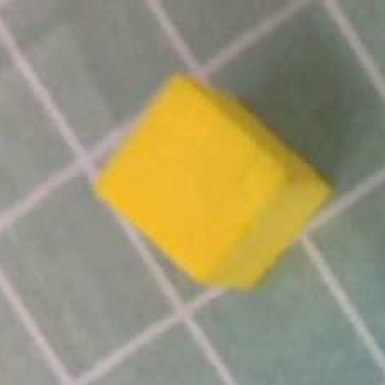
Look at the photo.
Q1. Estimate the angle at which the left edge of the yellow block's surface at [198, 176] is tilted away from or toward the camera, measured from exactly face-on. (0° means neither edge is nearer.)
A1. 21 degrees away

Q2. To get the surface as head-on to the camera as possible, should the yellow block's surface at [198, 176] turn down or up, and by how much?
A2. turn it 7 degrees down

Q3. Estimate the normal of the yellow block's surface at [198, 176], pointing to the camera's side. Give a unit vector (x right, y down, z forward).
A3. x=-0.36, y=-0.09, z=-0.93

